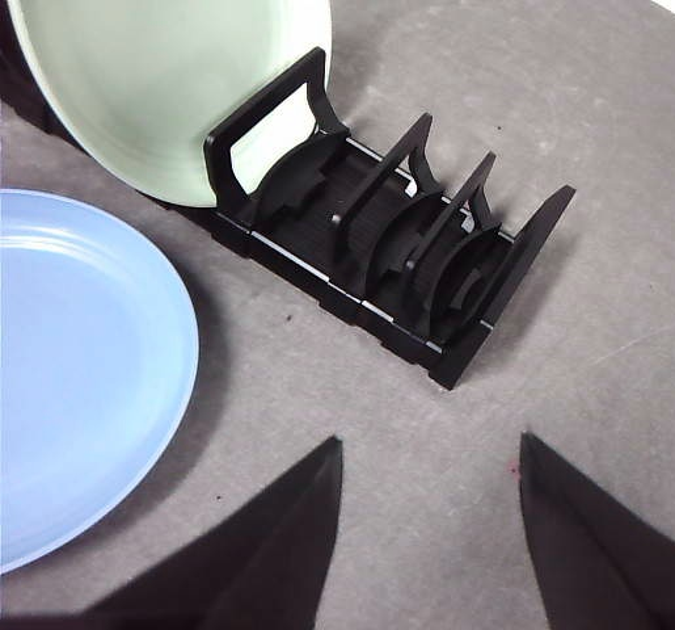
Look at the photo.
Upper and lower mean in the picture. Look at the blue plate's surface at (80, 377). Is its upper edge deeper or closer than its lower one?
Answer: Deeper.
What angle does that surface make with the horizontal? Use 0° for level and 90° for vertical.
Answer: 1°.
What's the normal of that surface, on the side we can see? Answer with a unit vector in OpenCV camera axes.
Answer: [0.08, -0.46, -0.89]
